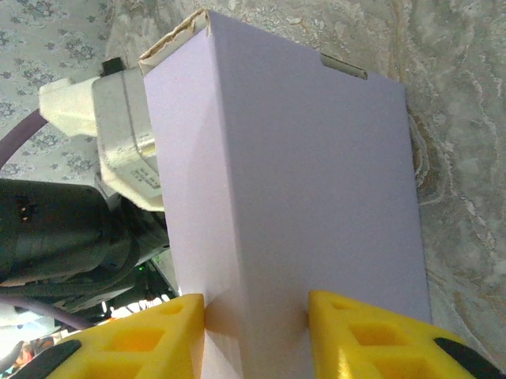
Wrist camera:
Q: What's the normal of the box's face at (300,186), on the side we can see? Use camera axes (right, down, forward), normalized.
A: x=0.71, y=-0.06, z=-0.71
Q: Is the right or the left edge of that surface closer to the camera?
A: Left
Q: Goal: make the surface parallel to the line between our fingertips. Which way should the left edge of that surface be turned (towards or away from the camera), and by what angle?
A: Turn it away from the camera by 45°
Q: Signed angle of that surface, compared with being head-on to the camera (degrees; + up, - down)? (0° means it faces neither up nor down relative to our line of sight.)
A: 6
